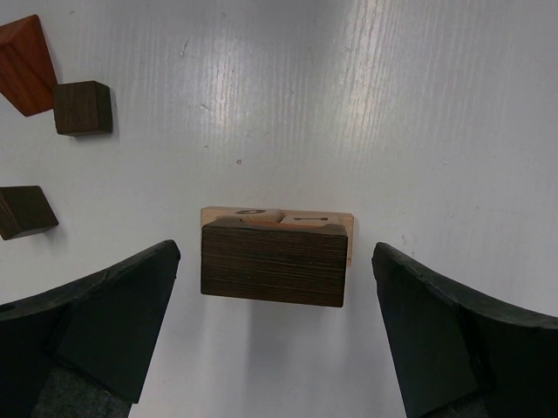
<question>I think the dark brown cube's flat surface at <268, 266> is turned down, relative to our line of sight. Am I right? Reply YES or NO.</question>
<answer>YES</answer>
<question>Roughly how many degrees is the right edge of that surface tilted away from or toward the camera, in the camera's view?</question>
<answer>Toward by 11 degrees</answer>
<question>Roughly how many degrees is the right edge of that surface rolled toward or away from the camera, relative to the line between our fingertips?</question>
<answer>Toward by 7 degrees</answer>
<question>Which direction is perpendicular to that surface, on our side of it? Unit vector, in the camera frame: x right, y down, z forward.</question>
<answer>[-0.15, 0.08, -0.99]</answer>
